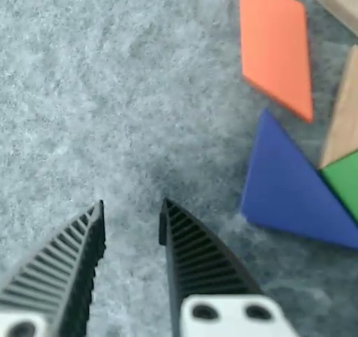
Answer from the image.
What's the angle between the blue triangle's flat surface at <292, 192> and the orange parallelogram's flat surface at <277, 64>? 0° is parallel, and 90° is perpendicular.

2 degrees.

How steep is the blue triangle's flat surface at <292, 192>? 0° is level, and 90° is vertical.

1 degree.

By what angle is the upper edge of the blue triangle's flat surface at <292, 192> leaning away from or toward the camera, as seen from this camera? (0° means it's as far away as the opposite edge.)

Away by 4 degrees.

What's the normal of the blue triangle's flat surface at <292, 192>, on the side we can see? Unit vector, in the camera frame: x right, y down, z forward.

(-0.22, -0.14, -0.96)

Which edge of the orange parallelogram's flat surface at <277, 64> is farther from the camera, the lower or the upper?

Upper.

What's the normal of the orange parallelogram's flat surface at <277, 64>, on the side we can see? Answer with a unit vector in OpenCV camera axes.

(-0.20, -0.13, -0.97)

